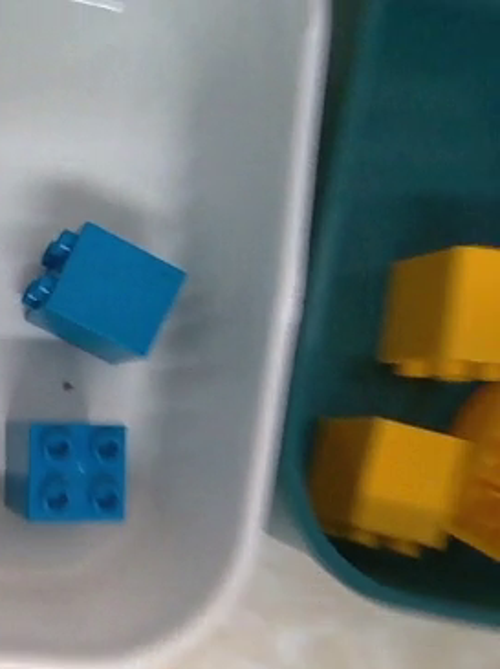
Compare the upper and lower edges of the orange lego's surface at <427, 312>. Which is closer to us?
Lower.
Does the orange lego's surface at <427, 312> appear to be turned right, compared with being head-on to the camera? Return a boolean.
False
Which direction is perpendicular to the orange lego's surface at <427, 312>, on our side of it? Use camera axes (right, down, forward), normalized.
x=-0.87, y=-0.14, z=-0.48
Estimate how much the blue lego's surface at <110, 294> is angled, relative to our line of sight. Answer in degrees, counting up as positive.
8
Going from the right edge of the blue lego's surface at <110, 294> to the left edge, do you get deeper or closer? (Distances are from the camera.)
Closer.
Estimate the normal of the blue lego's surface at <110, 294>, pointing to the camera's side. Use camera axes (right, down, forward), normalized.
x=0.46, y=-0.07, z=-0.88
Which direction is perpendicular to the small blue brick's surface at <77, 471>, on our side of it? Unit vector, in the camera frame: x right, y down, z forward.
x=0.47, y=-0.08, z=-0.88
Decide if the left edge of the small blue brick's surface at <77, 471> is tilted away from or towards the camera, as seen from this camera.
Towards.
